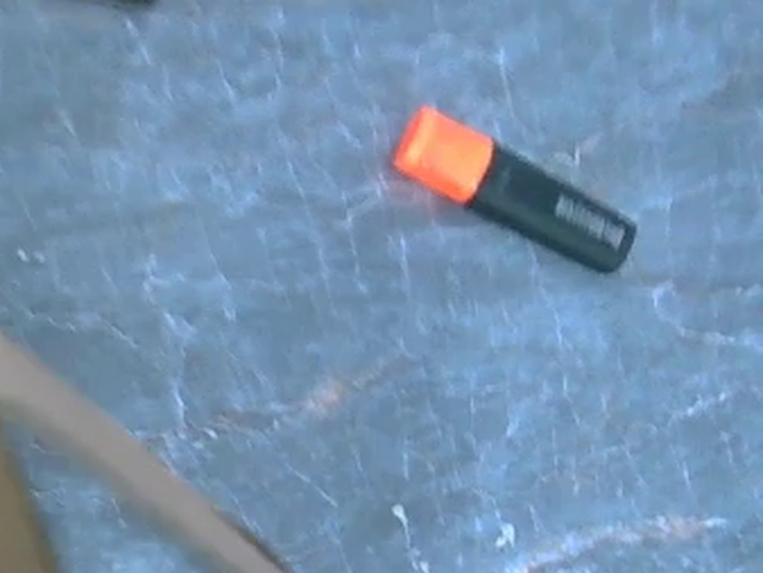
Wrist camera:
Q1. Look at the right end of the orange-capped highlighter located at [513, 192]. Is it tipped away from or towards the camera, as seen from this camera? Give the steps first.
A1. Ends: right [629, 254]; left [403, 133]
Axis, left to right (right, down, forward): (0.83, 0.46, 0.32)
Result: away from the camera

